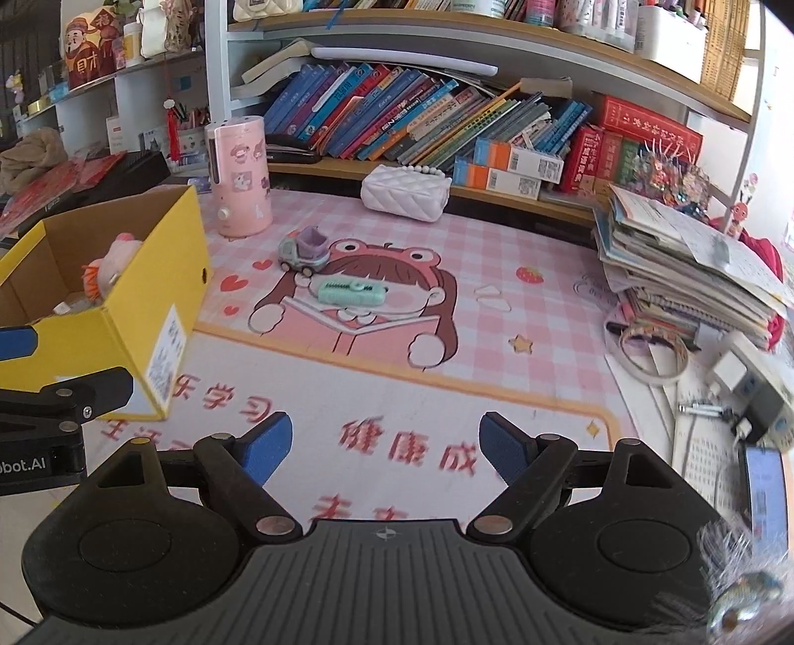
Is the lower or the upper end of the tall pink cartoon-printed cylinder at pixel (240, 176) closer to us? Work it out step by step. Ends: upper (231, 118); lower (251, 235)
Axis, lower to upper (right, down, forward): [0.03, -0.75, -0.66]
Result: upper
